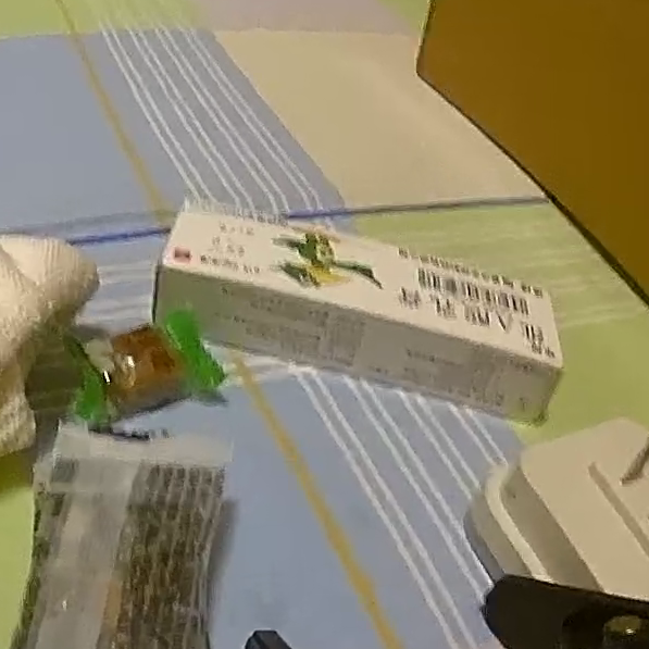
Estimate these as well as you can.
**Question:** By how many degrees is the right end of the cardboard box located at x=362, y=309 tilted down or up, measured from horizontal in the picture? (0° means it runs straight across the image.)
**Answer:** down by 14 degrees

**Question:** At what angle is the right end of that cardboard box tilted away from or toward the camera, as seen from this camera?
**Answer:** away from the camera by 7 degrees

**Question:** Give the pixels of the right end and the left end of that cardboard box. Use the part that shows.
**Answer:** x=561, y=364 and x=159, y=262

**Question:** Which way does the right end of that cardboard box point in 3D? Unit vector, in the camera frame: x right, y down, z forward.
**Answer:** x=0.97, y=0.23, z=0.07

